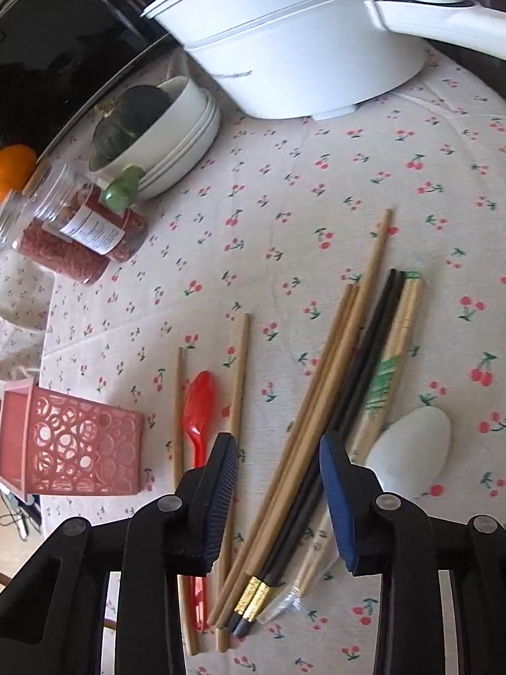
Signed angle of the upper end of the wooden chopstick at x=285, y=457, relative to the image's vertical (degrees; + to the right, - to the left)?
22

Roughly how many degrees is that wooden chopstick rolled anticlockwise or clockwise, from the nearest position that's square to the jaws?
Clockwise by 22 deg

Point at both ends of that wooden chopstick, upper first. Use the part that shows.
x=350, y=283 and x=212, y=624

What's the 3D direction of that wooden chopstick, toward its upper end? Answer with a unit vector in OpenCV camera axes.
(0.37, -0.92, 0.13)

